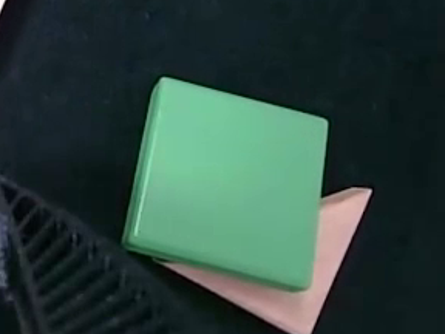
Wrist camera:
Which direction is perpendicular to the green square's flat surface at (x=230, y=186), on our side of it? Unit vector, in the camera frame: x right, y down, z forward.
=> (0.34, -0.21, -0.92)
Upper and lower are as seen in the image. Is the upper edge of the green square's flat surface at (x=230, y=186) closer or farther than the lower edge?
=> Farther
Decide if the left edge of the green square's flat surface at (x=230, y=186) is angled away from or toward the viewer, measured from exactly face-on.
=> Toward
